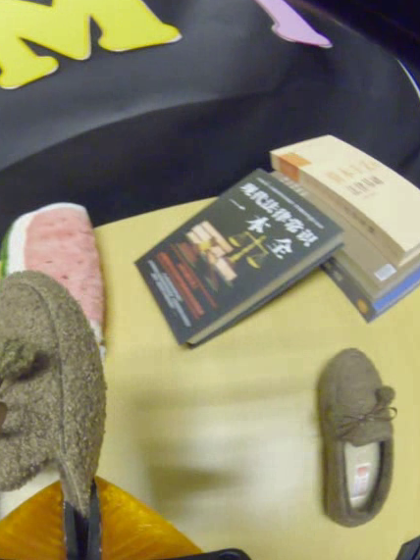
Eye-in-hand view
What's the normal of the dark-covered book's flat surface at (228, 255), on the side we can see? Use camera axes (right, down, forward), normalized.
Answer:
(-0.40, -0.35, -0.84)
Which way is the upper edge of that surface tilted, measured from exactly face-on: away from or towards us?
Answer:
Away from us
